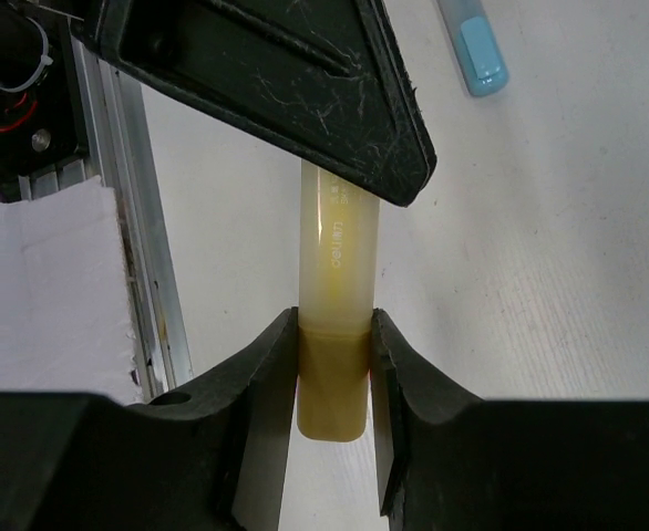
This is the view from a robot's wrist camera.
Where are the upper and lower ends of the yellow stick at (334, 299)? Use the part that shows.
(340, 162) and (327, 441)
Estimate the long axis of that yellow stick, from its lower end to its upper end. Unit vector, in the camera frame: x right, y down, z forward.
(0.04, -0.98, -0.18)
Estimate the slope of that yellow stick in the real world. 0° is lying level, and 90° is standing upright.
16°.
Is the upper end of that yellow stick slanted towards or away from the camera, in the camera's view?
Towards.
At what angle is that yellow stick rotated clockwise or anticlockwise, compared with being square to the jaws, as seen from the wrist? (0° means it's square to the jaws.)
Clockwise by 3°.
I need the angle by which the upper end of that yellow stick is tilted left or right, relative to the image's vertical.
Right by 2°.
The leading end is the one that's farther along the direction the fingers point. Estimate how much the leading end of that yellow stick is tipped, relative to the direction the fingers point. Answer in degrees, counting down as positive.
-50
